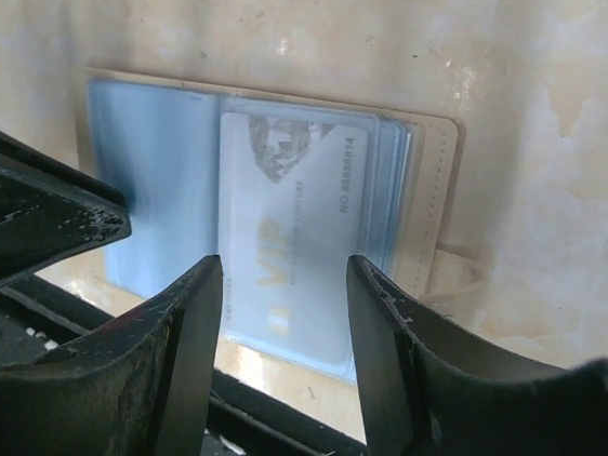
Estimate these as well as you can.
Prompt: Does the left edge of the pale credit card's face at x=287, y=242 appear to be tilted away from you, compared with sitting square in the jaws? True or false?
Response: True.

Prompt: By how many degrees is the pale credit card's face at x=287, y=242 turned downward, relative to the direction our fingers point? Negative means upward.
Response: -38

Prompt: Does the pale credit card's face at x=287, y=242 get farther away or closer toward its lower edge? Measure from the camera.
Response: Farther away.

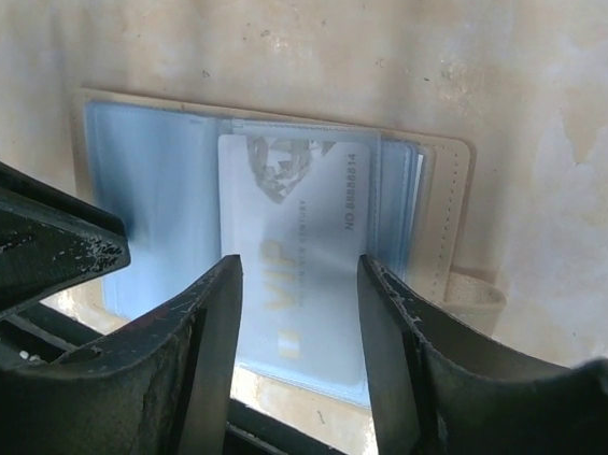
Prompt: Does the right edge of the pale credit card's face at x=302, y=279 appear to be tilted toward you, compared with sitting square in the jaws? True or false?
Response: True.

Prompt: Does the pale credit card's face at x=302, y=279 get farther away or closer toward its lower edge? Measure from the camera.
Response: Farther away.

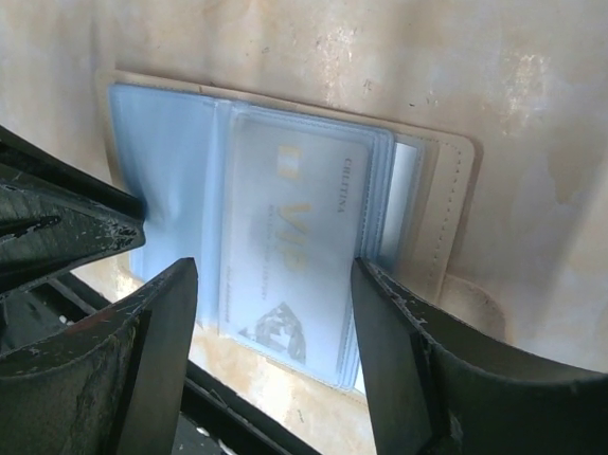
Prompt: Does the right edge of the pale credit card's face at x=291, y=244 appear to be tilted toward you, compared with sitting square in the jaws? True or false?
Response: True.

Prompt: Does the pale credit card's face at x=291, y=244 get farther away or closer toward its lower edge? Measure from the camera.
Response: Farther away.

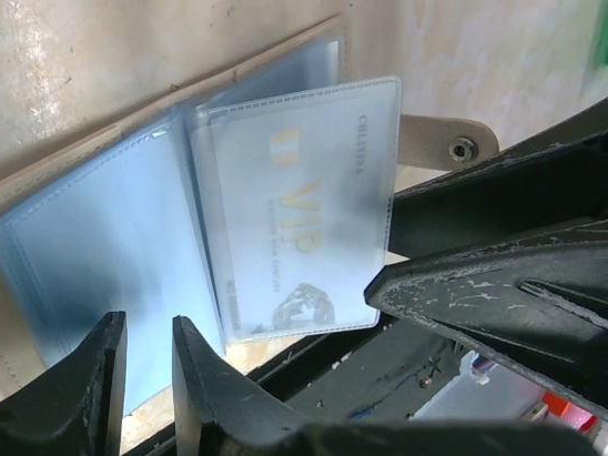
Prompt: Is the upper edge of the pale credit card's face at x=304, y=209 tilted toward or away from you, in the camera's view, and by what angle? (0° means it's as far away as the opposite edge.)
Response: 29° toward.

